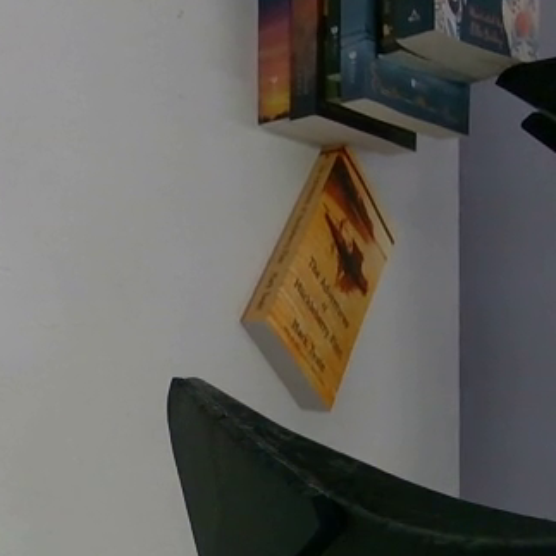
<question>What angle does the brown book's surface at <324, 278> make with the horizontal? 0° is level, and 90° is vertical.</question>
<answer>1°</answer>
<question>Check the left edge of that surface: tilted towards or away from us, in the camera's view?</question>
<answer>towards</answer>
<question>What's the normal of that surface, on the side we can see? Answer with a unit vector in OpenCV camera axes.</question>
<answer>[0.86, -0.04, -0.51]</answer>
